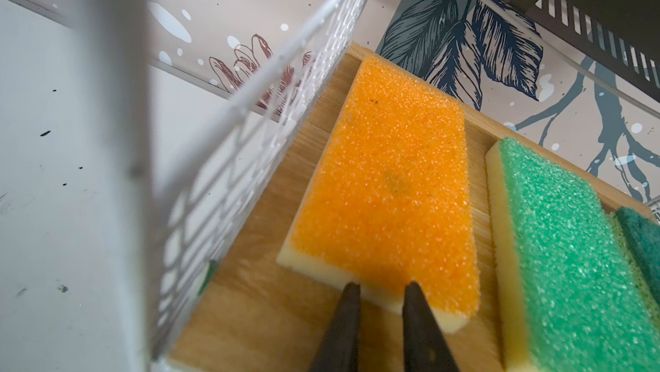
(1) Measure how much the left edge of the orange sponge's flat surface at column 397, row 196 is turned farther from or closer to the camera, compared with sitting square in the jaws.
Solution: 21° closer
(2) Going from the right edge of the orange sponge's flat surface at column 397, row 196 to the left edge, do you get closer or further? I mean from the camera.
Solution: closer
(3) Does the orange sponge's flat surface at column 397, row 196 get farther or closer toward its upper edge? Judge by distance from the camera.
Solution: farther
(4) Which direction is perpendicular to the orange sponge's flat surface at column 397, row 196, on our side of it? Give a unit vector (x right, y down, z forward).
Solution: (0.25, -0.53, -0.81)
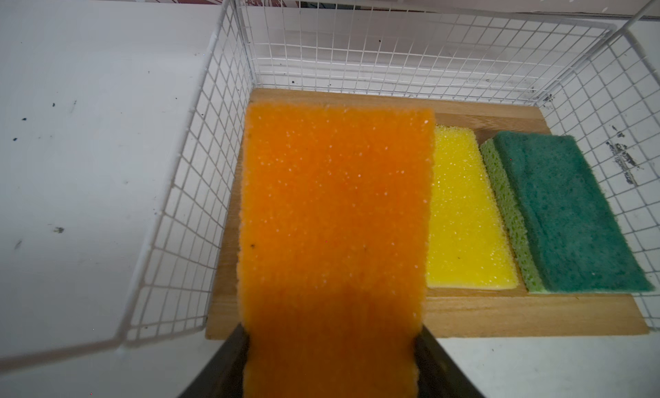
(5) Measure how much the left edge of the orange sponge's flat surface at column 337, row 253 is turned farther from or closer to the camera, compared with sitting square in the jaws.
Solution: 1° closer
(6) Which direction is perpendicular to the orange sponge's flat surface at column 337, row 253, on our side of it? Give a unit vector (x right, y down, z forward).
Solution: (0.03, 0.00, -1.00)
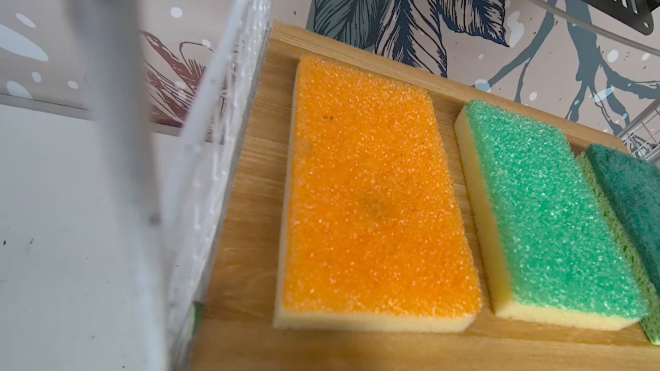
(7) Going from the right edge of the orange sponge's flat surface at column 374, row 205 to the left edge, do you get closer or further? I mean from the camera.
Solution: closer
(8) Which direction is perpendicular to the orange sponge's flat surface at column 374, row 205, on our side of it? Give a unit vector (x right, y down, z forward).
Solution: (0.23, -0.60, -0.77)
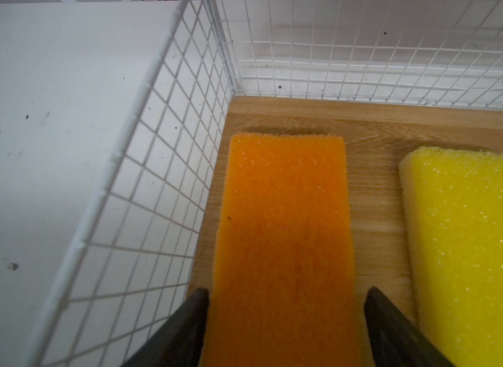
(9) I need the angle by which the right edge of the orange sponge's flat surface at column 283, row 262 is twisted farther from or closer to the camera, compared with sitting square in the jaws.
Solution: 1° closer
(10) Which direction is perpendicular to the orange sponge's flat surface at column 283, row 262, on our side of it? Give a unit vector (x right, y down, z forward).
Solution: (-0.15, -0.40, -0.90)
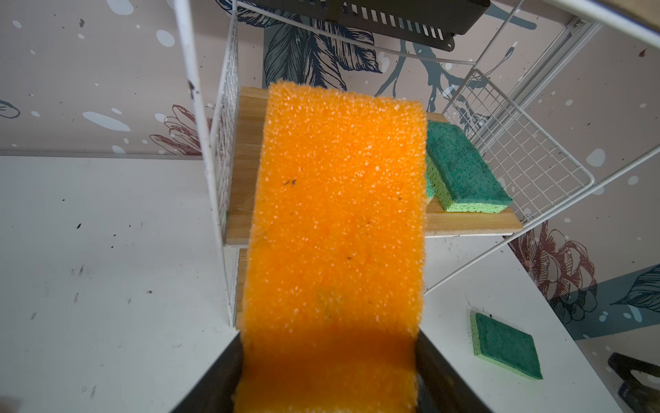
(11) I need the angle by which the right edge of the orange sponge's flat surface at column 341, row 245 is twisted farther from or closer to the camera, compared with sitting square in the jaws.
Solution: 6° farther
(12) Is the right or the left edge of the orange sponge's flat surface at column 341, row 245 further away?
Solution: right
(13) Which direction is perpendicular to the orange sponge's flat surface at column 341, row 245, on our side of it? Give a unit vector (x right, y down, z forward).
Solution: (0.12, -0.13, -0.98)
